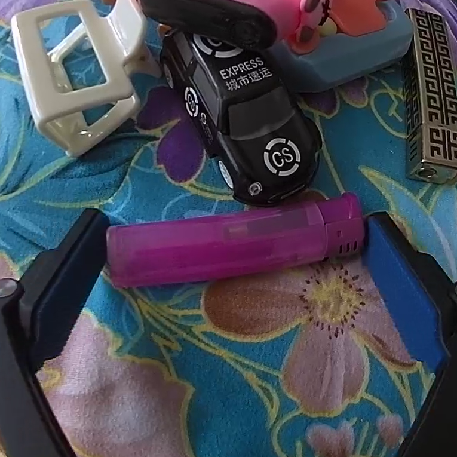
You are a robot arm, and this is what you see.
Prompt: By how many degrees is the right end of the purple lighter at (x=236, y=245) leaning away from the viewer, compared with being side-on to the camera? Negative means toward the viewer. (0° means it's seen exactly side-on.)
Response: 7

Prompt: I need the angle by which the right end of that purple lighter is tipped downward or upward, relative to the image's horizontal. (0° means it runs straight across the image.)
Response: up by 9 degrees

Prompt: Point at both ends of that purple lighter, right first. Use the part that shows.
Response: (x=363, y=219) and (x=107, y=261)

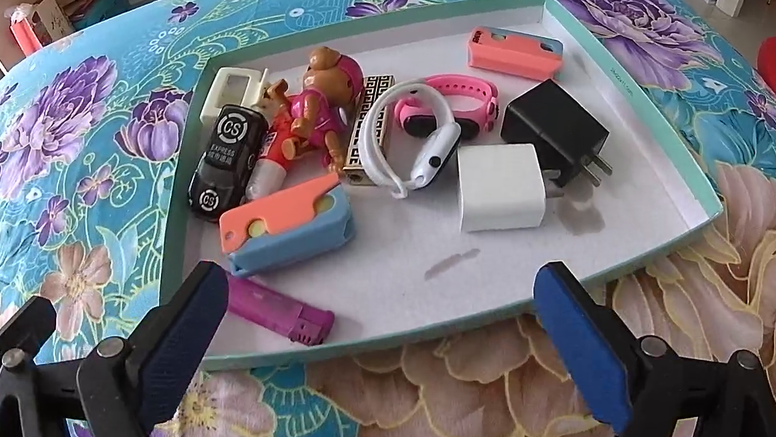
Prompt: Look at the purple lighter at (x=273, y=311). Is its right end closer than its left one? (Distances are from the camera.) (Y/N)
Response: Y

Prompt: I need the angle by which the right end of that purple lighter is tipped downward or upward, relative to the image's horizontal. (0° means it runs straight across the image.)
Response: down by 25 degrees

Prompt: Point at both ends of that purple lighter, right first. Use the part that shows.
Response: (x=329, y=335) and (x=218, y=284)

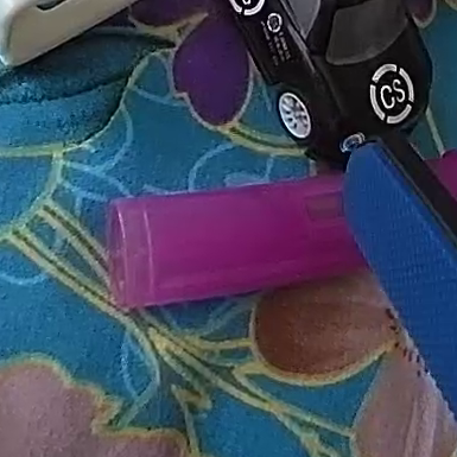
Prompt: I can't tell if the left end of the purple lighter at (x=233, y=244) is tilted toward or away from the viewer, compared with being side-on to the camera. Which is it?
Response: toward

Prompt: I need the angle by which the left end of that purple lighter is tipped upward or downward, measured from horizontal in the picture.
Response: down by 10 degrees

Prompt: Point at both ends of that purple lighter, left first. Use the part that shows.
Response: (x=108, y=262) and (x=357, y=219)

